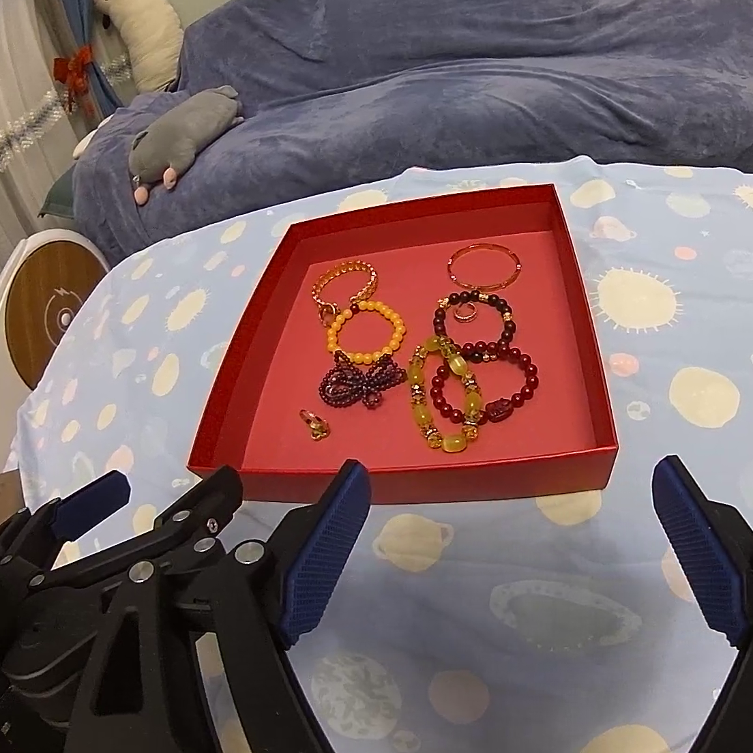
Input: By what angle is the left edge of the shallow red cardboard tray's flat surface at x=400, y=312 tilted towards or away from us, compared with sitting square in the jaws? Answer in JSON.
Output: {"direction": "away", "degrees": 5}
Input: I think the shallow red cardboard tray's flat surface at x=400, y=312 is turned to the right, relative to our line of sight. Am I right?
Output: no
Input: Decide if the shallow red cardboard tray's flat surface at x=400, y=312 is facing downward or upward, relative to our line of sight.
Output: up
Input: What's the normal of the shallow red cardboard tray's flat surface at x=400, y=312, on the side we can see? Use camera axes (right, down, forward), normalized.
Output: x=-0.33, y=-0.58, z=-0.74
